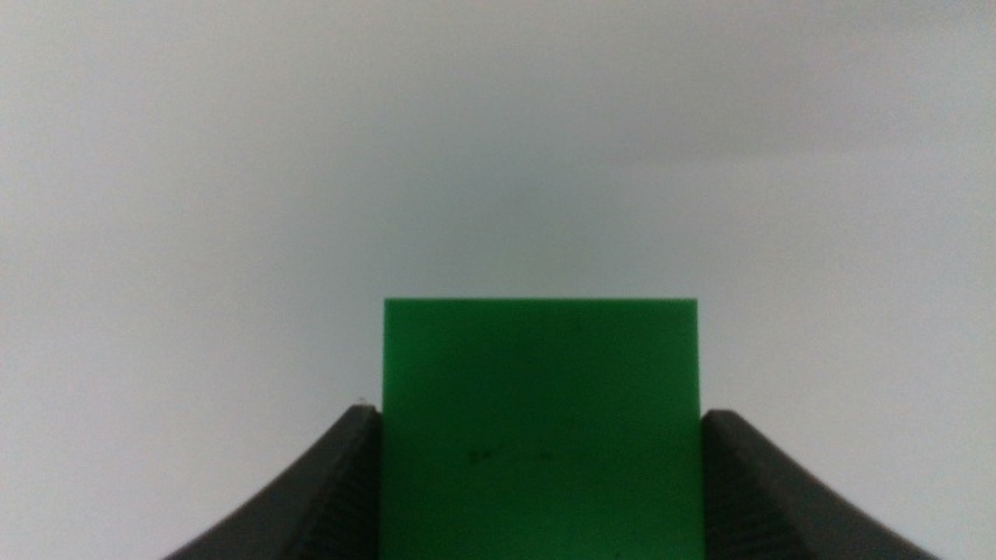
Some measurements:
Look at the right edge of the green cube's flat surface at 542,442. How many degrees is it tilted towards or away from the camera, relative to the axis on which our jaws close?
away by 1°
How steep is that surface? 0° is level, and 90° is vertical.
3°
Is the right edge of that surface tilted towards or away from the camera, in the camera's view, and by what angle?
away by 5°
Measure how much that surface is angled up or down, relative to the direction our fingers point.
up by 32°
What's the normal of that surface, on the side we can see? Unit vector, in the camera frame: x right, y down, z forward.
(0.02, -0.20, -0.98)
